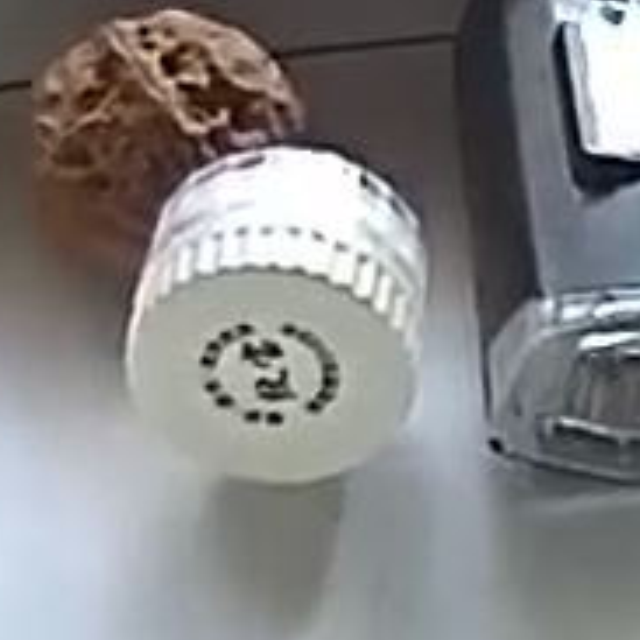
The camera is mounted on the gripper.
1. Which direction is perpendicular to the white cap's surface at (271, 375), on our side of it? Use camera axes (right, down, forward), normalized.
x=-0.08, y=0.61, z=-0.79
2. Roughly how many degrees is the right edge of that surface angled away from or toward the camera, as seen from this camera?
toward the camera by 7 degrees
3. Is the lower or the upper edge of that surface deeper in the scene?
the lower edge
